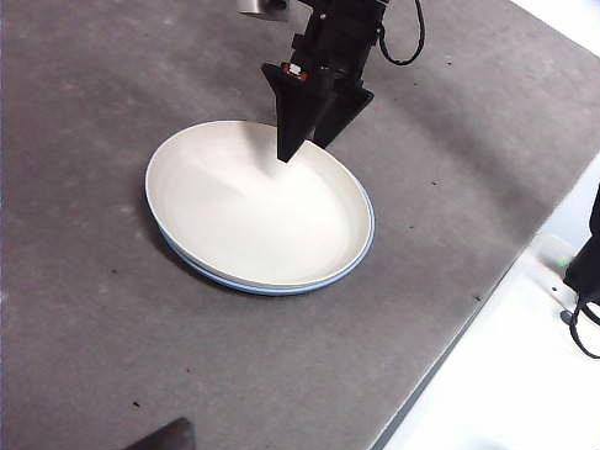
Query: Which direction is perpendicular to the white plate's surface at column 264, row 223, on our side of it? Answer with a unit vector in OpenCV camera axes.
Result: [0.15, -0.65, -0.75]
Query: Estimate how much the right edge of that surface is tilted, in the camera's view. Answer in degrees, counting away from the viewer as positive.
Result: 8
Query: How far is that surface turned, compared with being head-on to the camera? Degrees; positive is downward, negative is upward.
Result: -41
